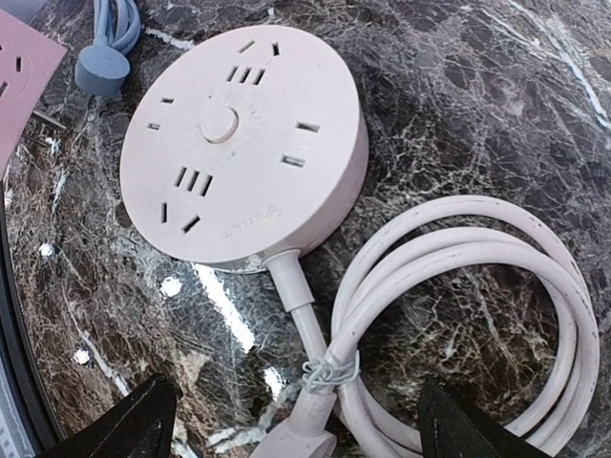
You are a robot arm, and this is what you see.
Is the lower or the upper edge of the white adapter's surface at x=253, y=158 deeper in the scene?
upper
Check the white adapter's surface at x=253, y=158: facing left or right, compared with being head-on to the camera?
left
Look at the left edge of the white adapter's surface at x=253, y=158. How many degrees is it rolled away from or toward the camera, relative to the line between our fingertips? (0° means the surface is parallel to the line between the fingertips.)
away by 16 degrees
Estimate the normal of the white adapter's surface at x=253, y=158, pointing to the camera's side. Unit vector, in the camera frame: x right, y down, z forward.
x=-0.25, y=-0.20, z=-0.95
